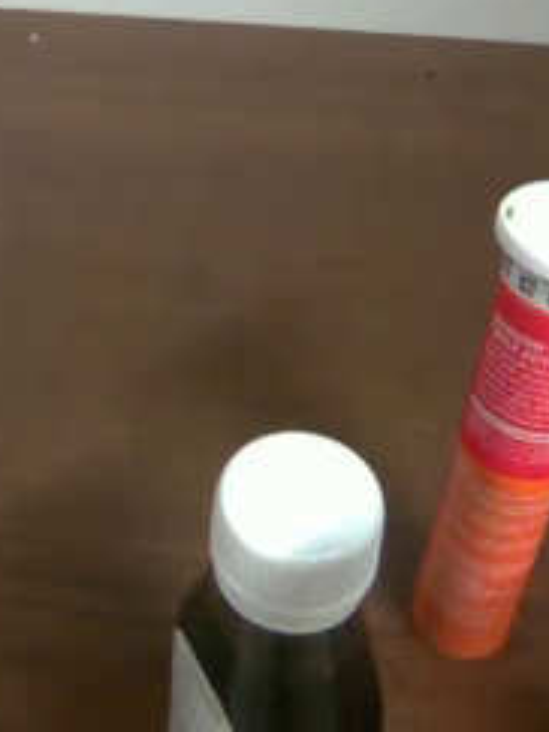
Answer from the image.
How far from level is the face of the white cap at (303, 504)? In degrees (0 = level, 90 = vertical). 4 degrees
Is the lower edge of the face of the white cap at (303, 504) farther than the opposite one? No
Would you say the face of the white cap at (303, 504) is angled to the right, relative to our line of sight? Yes
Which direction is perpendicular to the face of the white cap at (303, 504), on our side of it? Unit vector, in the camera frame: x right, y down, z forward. (0.12, -0.69, -0.71)
